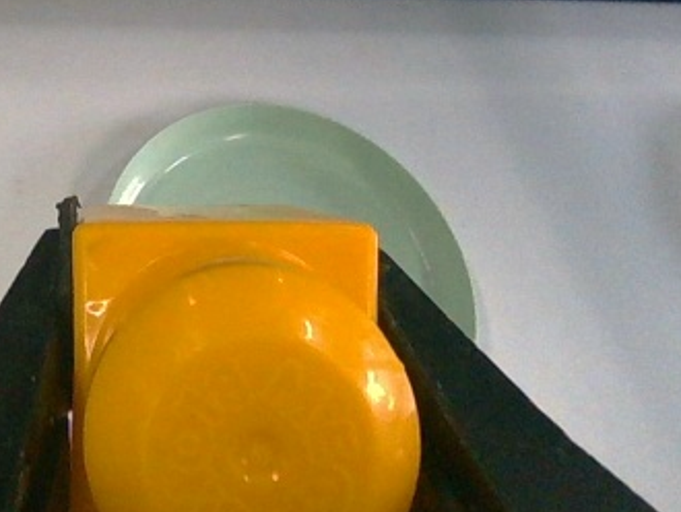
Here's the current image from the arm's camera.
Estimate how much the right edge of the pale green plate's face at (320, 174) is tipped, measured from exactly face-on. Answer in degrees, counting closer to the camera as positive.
-21
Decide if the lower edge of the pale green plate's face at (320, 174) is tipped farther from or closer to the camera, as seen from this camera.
closer to the camera
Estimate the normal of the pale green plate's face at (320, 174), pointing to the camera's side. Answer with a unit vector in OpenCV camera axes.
(0.35, -0.32, -0.88)
